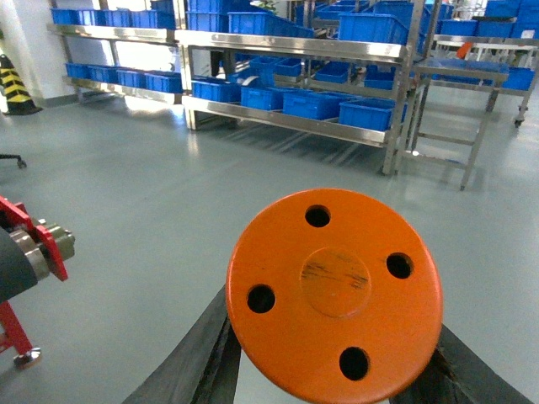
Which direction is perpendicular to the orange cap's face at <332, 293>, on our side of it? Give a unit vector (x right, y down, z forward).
(-0.05, -0.26, -0.96)

